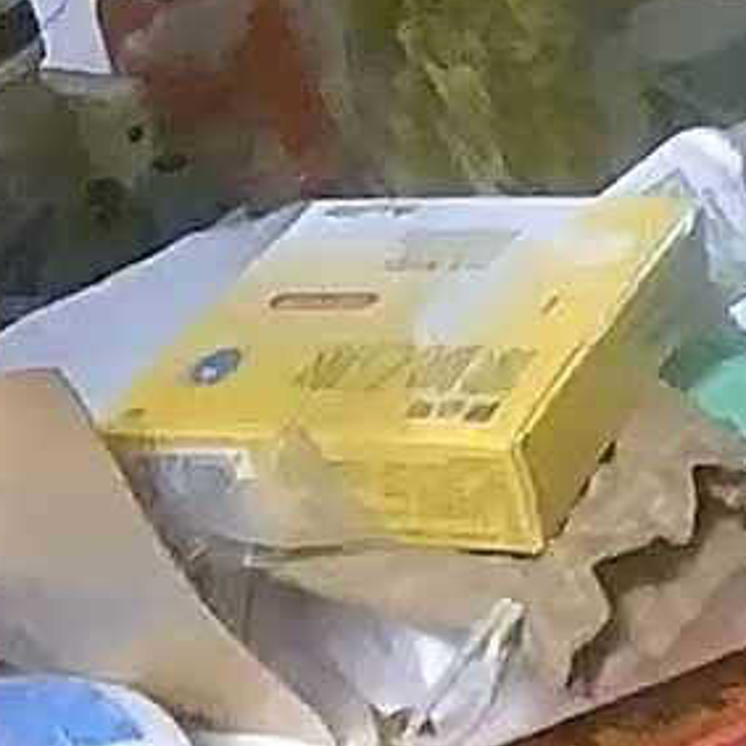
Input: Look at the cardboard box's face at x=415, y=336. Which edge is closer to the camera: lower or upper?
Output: lower
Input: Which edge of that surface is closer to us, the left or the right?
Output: right
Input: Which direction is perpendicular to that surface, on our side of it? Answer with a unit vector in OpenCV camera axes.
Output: x=-0.27, y=-0.83, z=-0.49
